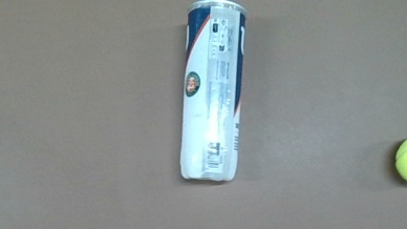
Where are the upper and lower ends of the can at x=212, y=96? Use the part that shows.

x=217, y=0 and x=206, y=180

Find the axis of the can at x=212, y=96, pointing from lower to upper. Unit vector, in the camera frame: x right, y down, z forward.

(0.06, -0.99, 0.13)

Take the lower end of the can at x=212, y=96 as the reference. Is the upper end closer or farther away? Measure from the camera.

farther away

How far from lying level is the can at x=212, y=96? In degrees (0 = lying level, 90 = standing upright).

2°

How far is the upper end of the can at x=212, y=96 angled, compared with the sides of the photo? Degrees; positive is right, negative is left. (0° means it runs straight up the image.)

4

